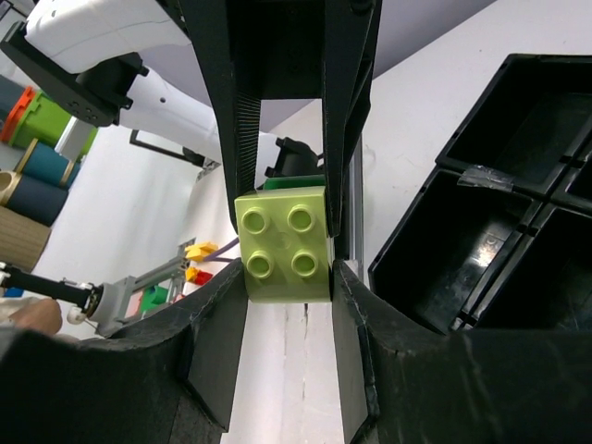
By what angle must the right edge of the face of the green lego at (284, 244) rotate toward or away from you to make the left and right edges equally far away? turn it away from me by 5 degrees
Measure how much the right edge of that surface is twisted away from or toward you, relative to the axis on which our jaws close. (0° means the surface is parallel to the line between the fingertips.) toward by 1 degree
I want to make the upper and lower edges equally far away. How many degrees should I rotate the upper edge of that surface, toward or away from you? turn it away from me by 17 degrees
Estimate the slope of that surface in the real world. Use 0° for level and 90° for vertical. 60 degrees
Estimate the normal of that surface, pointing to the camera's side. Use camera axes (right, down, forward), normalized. x=-0.05, y=0.23, z=-0.97
